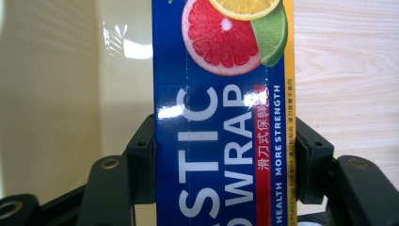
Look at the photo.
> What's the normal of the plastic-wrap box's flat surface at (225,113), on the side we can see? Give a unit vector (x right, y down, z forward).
(0.02, -0.02, -1.00)
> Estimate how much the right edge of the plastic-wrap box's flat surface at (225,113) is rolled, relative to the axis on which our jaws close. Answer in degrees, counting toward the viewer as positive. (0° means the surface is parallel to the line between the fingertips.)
-1
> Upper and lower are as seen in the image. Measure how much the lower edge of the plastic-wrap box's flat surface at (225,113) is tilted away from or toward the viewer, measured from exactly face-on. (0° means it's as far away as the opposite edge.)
1° toward the viewer
